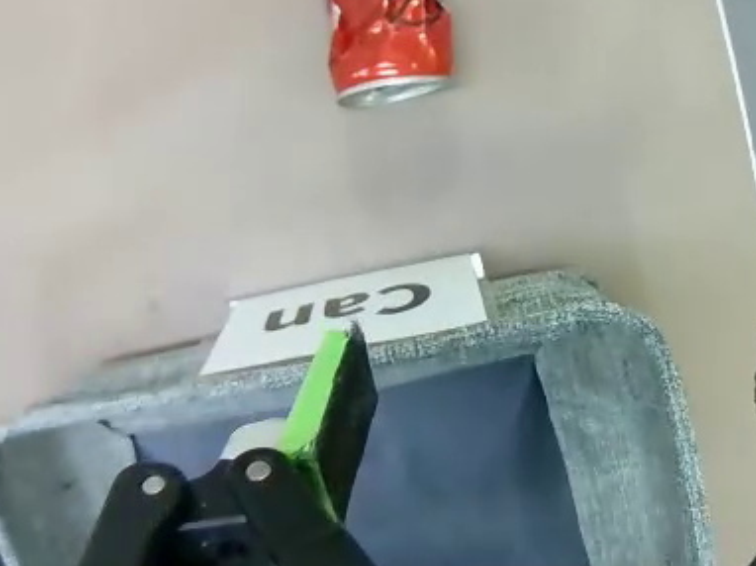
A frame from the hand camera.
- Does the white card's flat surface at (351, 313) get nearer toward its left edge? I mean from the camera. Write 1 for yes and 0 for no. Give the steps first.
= Normal (right, down, forward): x=-0.25, y=-0.92, z=-0.31
Result: 0
